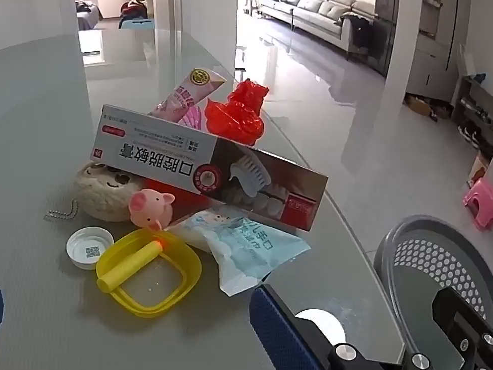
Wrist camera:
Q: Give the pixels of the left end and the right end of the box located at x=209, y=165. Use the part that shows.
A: x=96, y=130 and x=319, y=206
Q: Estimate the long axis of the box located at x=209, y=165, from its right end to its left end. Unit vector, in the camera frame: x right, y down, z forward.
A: [-0.93, -0.32, -0.15]
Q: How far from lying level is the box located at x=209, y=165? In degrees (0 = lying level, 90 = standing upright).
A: 10°
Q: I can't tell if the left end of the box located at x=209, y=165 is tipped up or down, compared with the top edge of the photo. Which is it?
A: up
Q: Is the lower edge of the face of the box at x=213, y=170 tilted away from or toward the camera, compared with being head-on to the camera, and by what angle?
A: away by 4°
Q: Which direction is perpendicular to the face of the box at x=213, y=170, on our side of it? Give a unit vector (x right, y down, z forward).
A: [0.12, 0.11, -0.99]
